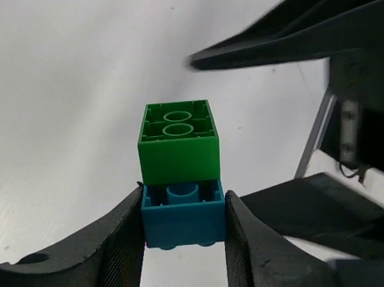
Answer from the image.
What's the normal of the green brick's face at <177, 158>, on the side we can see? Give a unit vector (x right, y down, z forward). (0.04, 0.39, -0.92)
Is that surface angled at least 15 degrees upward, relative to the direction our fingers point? Yep.
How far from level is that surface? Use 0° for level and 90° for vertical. 34 degrees.
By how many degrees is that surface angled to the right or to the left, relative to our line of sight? 0 degrees.
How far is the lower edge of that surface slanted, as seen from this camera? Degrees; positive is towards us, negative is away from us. -25
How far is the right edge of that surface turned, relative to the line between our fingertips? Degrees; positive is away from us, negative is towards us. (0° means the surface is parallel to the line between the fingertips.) 4
